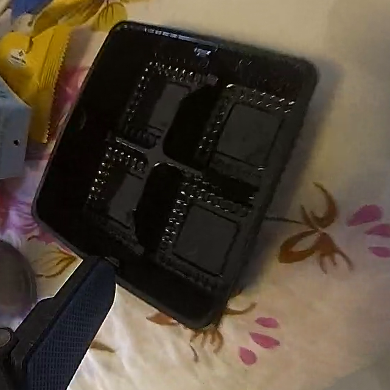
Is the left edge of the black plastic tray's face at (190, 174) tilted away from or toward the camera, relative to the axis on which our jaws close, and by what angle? 13 deg away from the camera
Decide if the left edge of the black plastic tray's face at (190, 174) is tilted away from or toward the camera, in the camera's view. away from the camera
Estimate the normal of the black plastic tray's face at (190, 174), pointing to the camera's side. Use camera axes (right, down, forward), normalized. [-0.41, -0.08, -0.91]
